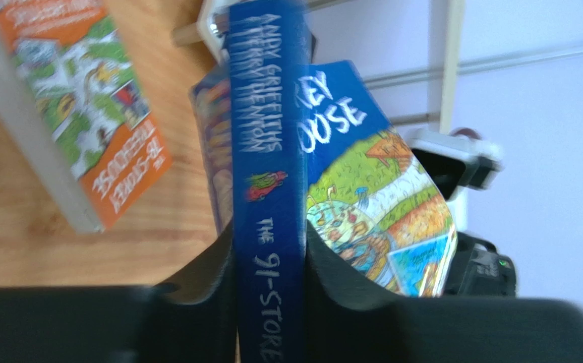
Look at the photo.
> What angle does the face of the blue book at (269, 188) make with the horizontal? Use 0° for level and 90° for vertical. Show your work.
Normal (right, down, forward): [-0.08, 0.00, -1.00]
Up: [0.94, -0.08, -0.34]
Result: 74°
